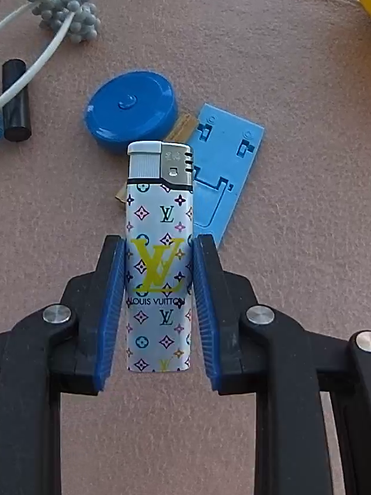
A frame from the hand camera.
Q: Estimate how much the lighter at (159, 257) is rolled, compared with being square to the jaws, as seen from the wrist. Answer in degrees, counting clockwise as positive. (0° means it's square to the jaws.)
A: 0
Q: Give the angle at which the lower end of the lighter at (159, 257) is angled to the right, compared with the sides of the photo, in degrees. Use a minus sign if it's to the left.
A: 0
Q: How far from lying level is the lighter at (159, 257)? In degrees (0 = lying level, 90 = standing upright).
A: 12 degrees
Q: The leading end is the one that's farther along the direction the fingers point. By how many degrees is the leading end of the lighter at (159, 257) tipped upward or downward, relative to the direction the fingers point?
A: 62 degrees upward
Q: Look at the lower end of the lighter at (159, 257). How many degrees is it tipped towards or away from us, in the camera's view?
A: 4 degrees away from us
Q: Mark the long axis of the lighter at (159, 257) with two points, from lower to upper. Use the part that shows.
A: (159, 372) and (159, 141)
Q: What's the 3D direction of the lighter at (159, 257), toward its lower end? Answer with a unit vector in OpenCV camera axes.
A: [0.00, 1.00, 0.03]
